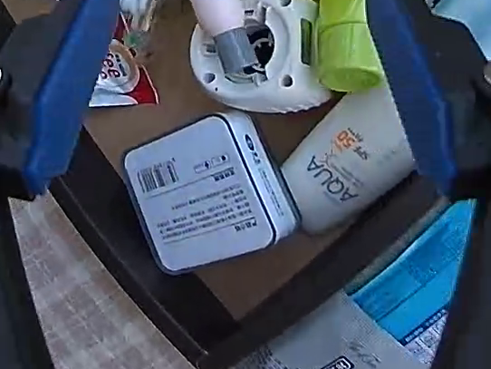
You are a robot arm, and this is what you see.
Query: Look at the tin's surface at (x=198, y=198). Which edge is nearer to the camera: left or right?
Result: the right edge
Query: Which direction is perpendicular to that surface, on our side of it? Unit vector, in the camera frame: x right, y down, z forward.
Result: [-0.52, 0.18, -0.84]
